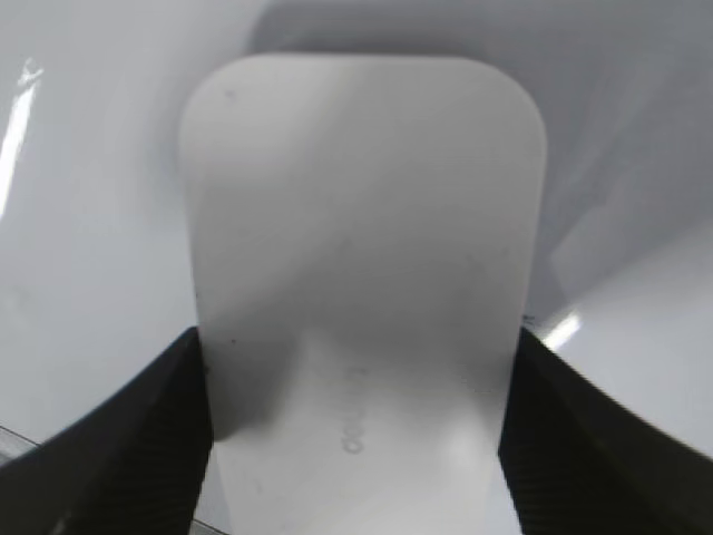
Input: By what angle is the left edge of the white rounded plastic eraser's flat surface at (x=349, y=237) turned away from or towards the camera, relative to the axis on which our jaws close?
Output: 3 degrees away
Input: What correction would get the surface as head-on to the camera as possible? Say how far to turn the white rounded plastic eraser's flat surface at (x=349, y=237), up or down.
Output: turn it 18 degrees up
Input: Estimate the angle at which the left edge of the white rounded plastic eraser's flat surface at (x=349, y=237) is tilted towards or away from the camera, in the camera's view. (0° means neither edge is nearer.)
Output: 2 degrees away
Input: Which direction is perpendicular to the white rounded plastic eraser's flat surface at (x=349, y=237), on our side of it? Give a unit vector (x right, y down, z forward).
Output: x=-0.03, y=0.36, z=-0.93
